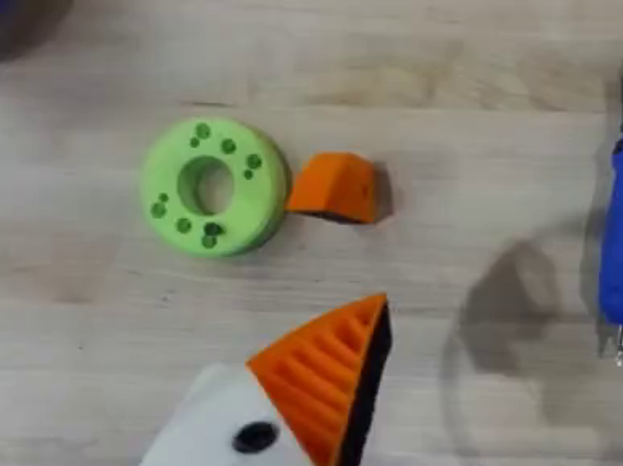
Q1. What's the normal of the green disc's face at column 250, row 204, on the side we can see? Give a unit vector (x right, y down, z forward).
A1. x=-0.38, y=-0.08, z=-0.92

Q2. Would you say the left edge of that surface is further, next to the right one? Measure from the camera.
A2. Yes

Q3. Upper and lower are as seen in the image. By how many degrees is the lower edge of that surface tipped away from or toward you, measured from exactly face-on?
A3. 8 degrees toward me

